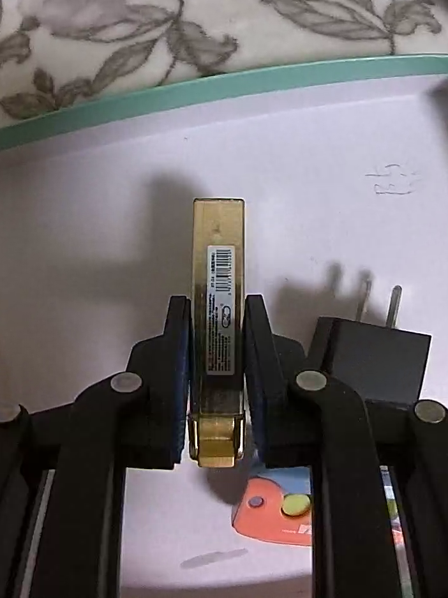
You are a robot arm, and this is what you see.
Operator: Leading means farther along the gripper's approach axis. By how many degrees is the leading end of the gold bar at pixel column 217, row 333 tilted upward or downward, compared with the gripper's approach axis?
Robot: up by 60°
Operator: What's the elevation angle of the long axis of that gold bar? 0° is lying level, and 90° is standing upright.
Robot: 3°
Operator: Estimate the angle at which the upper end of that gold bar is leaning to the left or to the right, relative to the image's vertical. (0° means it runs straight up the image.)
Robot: left by 1°
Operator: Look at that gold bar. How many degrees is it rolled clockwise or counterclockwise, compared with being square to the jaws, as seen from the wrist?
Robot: CCW by 1°
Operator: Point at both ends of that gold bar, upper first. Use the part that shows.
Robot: column 215, row 199 and column 218, row 466
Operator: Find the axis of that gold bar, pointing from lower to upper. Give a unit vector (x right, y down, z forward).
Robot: [-0.01, -1.00, 0.03]
